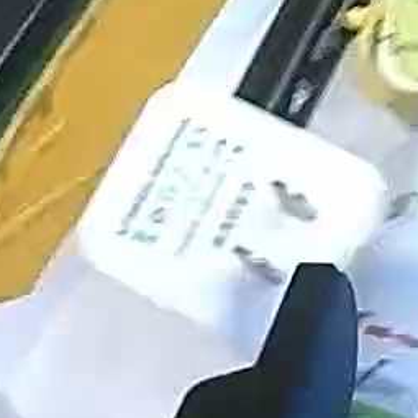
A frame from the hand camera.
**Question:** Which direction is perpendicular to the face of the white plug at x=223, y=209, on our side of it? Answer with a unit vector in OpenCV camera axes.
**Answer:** [-0.37, -0.11, -0.92]

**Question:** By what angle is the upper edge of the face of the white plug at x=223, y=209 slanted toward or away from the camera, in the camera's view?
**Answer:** 7° away

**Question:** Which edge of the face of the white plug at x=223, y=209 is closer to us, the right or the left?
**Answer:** right

